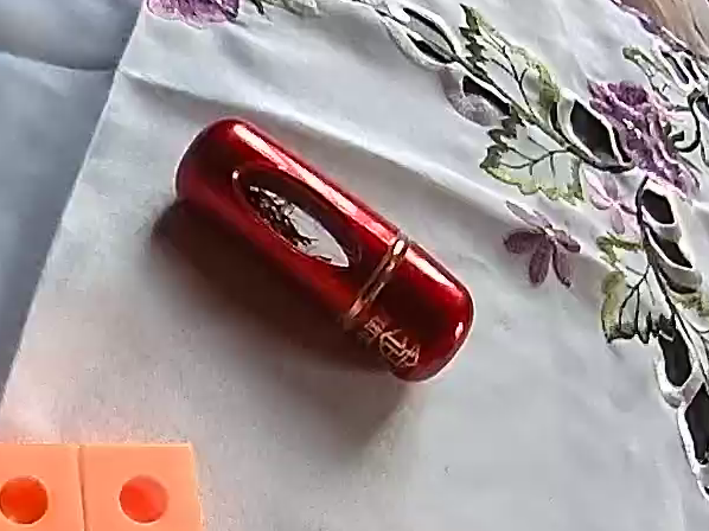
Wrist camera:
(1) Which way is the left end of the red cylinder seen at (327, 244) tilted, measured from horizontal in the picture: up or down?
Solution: up
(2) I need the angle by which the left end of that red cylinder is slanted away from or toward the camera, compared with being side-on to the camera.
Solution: away from the camera by 4°
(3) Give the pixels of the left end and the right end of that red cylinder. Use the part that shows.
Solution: (194, 141) and (453, 356)
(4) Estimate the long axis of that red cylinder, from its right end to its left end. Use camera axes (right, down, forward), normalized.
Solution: x=-0.77, y=-0.63, z=0.02
